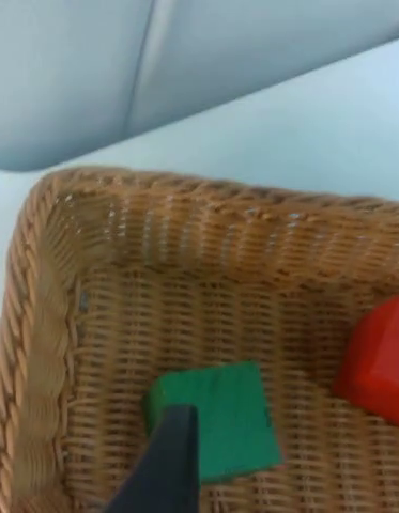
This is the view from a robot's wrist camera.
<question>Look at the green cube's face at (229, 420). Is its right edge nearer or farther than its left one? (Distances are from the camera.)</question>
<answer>Farther.</answer>
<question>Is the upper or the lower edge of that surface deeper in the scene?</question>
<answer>The upper edge.</answer>
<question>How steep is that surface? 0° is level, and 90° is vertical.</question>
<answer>1 degree.</answer>
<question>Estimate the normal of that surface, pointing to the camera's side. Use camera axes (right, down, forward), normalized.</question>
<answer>[0.22, -0.43, -0.87]</answer>
